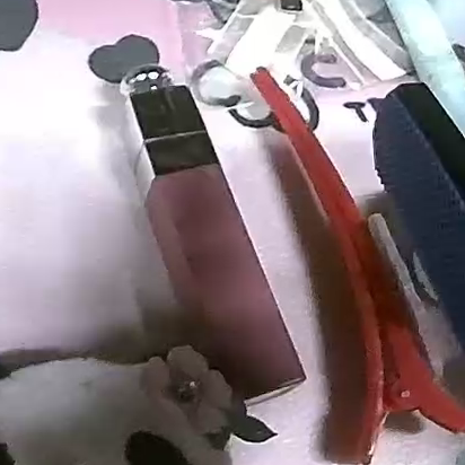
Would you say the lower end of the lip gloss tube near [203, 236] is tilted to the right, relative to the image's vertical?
yep
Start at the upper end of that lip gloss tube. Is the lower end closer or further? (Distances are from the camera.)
closer
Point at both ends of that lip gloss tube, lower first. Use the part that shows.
[263, 400] and [145, 69]
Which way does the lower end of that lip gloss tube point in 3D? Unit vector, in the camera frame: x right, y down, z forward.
(0.33, 0.89, -0.32)
